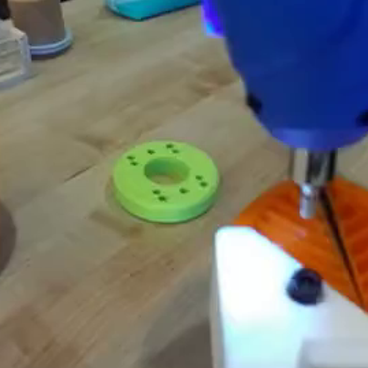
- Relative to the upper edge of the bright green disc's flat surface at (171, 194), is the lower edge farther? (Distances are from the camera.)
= No.
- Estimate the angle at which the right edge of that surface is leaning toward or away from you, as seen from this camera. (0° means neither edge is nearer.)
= Away by 3 degrees.
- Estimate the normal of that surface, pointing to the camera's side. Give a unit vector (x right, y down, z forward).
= (0.05, -0.74, -0.67)
